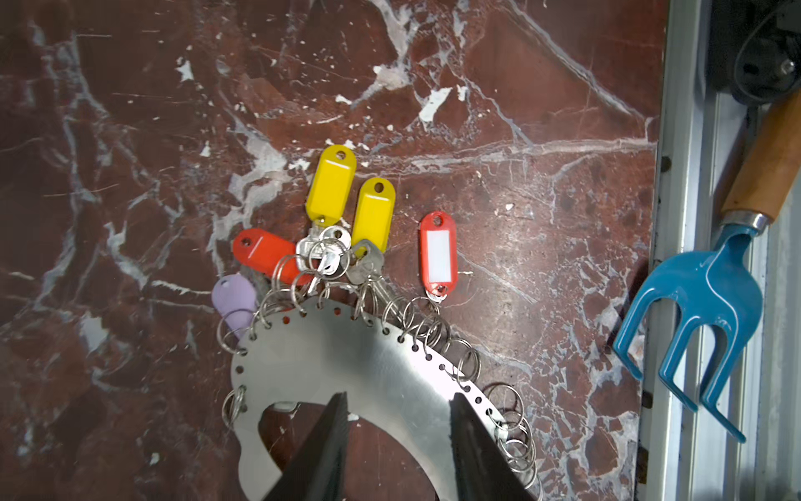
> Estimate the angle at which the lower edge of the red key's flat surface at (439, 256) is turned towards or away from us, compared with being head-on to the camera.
2 deg towards.
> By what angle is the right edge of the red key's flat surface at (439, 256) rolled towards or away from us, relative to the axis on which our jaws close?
3 deg away.
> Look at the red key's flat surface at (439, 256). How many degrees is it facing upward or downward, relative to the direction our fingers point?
29 deg up.
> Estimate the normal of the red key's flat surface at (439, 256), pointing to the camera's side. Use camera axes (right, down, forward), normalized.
[0.06, -0.05, -1.00]
